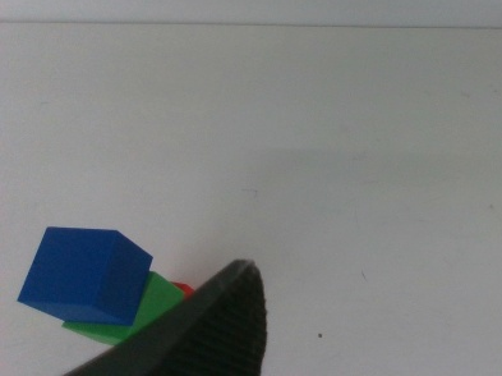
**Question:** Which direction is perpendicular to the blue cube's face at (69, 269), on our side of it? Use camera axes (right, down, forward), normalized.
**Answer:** (-0.31, -0.39, -0.86)

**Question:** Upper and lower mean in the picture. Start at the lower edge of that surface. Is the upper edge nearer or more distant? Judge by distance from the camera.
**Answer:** More distant.

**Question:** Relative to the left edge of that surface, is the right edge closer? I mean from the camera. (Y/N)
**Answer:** Y

